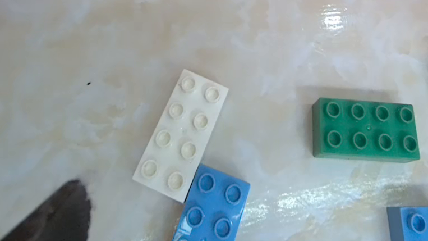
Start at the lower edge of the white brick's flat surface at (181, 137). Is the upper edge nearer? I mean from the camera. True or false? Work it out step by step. Normal (right, down, forward): [0.00, -0.19, -0.98]
Result: False
